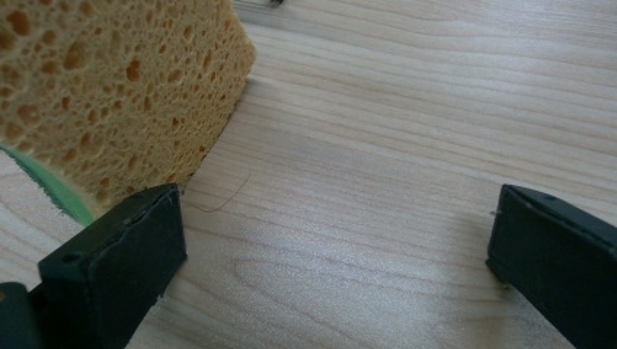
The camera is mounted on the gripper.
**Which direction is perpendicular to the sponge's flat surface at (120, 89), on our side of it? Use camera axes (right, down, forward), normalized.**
(0.92, 0.31, -0.24)

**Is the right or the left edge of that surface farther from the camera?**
The right edge

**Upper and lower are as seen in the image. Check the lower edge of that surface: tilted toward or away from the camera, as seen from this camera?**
Away

